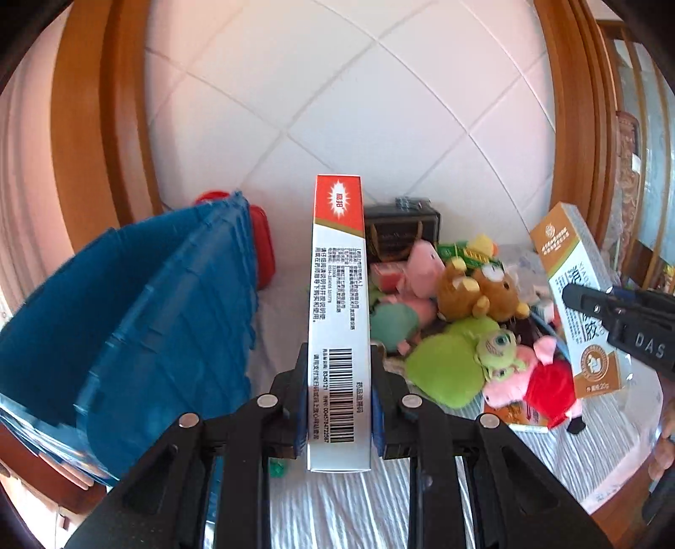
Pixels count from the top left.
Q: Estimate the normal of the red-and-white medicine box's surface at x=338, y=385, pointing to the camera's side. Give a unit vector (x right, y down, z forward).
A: x=0.00, y=-0.46, z=-0.89
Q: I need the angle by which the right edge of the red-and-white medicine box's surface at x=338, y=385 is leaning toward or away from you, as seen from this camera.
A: 0 degrees
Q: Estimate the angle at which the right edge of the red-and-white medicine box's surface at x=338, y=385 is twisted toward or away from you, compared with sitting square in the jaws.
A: 1 degree toward me
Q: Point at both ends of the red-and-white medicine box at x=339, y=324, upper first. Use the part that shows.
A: x=337, y=174 and x=340, y=472
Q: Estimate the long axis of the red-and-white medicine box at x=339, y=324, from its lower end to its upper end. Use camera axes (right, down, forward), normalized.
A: x=-0.01, y=-0.90, z=0.44
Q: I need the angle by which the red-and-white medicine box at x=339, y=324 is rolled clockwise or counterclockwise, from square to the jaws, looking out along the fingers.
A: 1 degree counterclockwise
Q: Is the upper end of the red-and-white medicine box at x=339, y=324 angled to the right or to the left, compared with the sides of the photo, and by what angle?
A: 1 degree to the left
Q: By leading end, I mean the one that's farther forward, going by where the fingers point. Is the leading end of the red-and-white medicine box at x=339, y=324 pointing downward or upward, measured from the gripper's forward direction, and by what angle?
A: 51 degrees upward
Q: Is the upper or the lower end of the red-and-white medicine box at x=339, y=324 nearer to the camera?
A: the lower end
